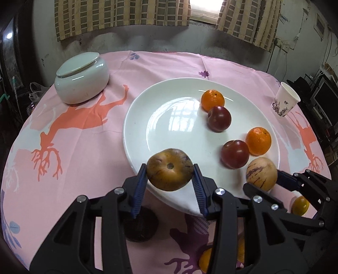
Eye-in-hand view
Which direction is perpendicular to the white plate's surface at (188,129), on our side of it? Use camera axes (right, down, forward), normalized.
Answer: [0.09, -0.52, -0.85]
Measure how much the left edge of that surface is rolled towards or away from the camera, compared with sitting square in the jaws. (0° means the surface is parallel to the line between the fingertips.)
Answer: Towards the camera by 4 degrees.
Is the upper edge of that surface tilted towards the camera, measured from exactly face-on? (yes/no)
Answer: No.
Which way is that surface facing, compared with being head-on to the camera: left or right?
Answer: Right.
